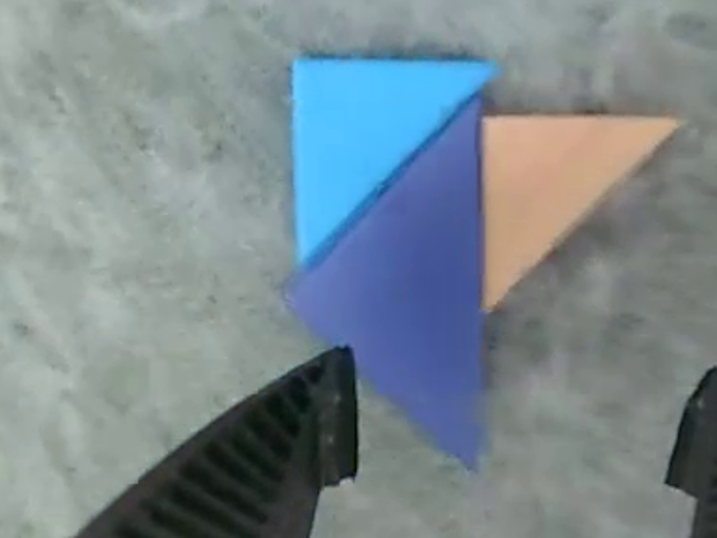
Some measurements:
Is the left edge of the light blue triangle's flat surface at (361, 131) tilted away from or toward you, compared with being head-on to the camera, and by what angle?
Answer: Toward me by 3°.
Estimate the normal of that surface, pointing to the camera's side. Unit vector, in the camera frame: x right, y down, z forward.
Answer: x=0.05, y=0.25, z=-0.97
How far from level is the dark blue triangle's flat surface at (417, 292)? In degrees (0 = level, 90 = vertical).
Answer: 1°.
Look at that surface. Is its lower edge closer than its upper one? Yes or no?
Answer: No.
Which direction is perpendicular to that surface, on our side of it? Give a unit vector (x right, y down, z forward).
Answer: x=0.04, y=0.24, z=-0.97
